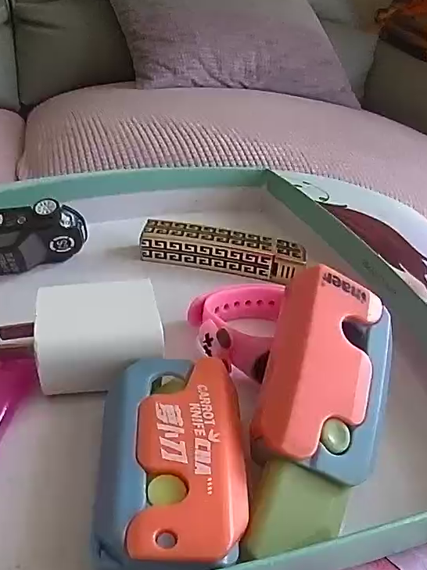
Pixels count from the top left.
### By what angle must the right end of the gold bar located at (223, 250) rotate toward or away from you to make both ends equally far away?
Turn it away from me by 3 degrees.

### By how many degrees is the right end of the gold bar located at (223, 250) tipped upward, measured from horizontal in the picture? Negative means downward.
-11

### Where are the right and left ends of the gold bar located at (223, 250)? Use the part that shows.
(305, 269) and (139, 237)

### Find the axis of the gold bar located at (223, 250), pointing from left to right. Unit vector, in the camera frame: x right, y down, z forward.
[0.98, 0.17, -0.07]

